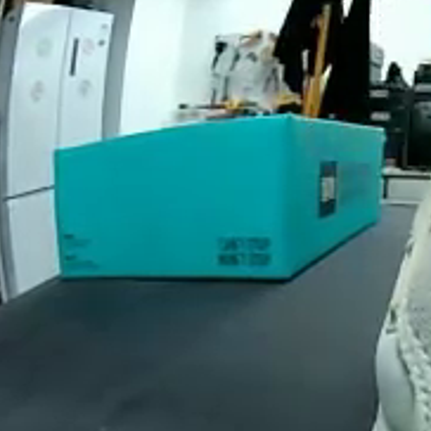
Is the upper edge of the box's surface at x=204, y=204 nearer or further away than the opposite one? Nearer.
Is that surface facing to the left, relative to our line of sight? Yes.
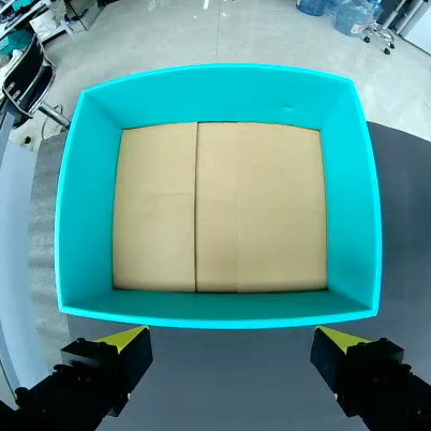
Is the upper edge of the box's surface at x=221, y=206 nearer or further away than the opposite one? Further away.
